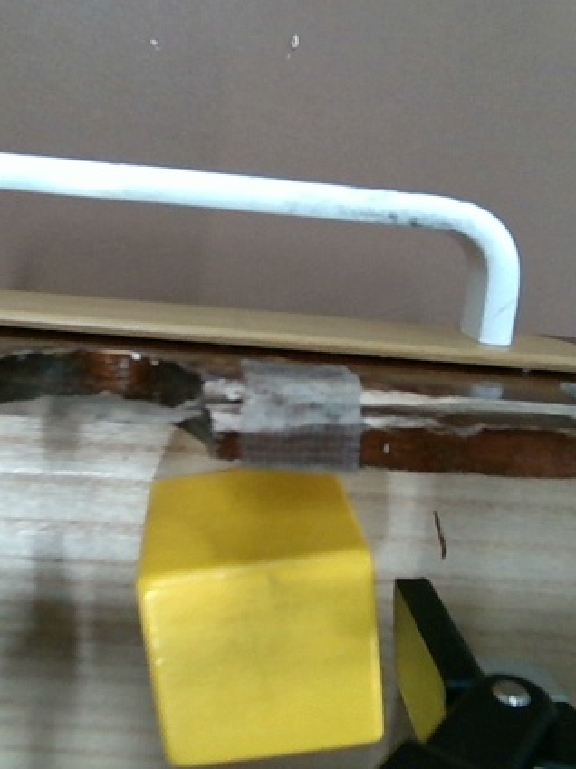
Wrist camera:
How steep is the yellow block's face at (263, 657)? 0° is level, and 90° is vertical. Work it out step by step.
Normal (right, down, forward): (0.11, 0.28, -0.95)
Up: (0.12, 0.32, -0.94)
Result: 2°
